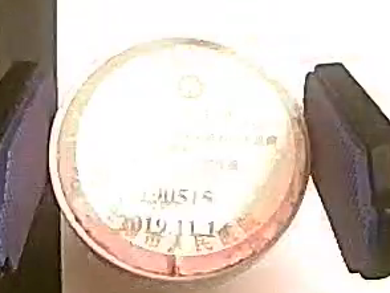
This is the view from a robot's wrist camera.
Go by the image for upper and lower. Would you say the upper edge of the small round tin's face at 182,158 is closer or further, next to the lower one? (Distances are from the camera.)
further
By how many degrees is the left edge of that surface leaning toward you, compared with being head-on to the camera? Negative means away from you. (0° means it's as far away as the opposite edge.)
-4
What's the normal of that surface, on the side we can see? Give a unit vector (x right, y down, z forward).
(-0.05, -0.28, -0.96)
